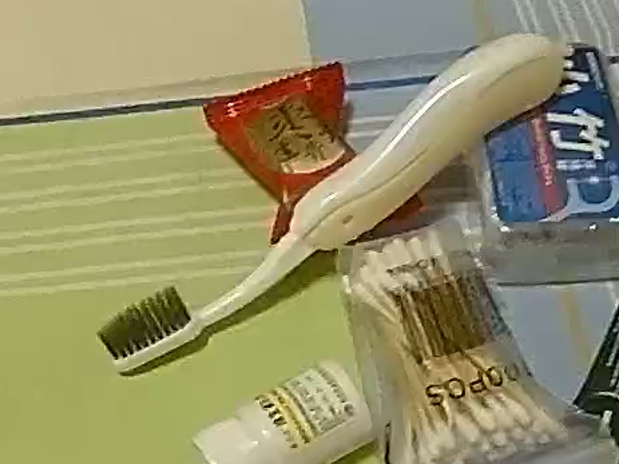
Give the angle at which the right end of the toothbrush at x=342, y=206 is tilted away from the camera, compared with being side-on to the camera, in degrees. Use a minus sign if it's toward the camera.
4
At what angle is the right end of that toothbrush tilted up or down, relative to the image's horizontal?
Up by 38°
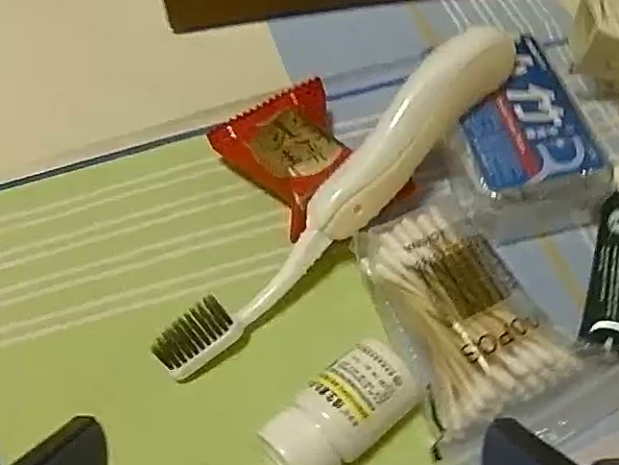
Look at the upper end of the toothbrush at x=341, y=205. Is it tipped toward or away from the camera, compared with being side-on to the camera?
Away from the camera
